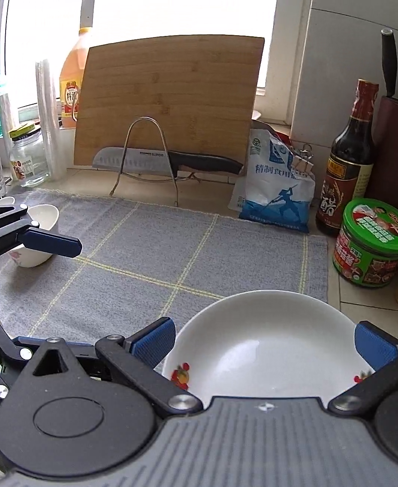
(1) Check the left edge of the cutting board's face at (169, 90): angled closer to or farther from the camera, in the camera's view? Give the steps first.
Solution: Normal (right, down, forward): (-0.27, 0.32, -0.91)
Result: farther from the camera
